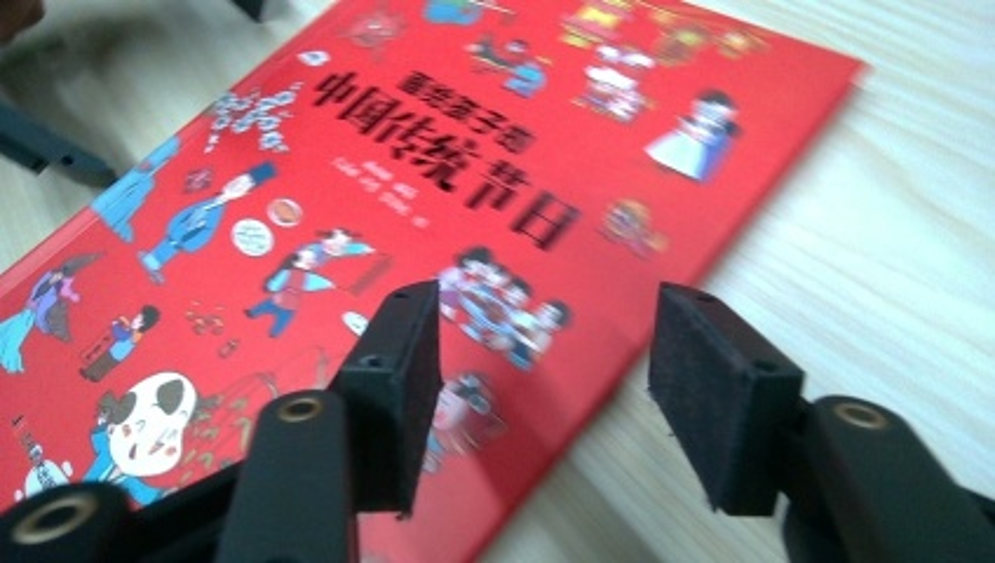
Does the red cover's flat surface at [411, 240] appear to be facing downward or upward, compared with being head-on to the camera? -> upward
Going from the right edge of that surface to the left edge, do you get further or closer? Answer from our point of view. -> further
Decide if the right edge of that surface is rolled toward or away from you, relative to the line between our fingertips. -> toward me
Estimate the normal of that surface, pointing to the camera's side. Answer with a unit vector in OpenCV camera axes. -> [-0.20, -0.44, -0.88]
